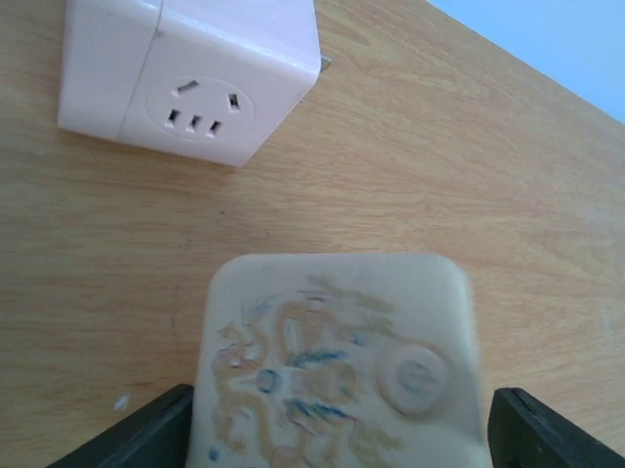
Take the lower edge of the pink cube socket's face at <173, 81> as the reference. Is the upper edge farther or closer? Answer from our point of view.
closer

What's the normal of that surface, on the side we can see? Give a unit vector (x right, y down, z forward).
[0.10, 0.93, -0.36]

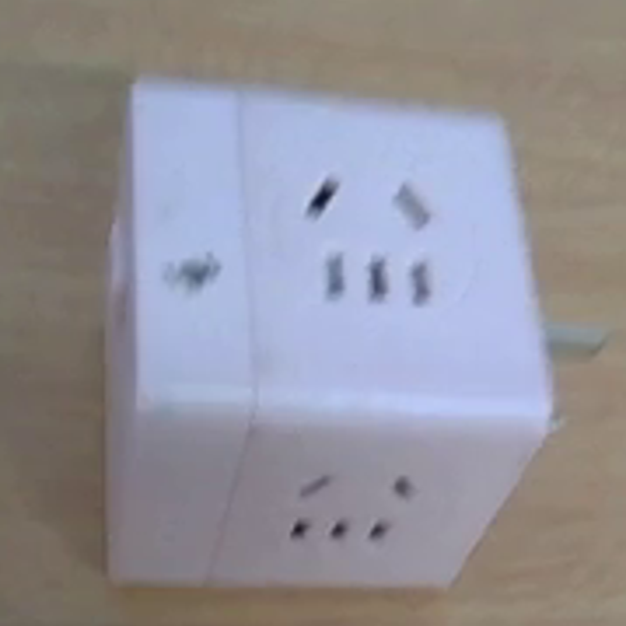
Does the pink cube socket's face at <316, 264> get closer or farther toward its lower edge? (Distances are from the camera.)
closer

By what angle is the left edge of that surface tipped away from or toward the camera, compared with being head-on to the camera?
14 deg toward

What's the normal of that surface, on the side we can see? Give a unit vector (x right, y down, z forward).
[0.19, -0.57, -0.80]

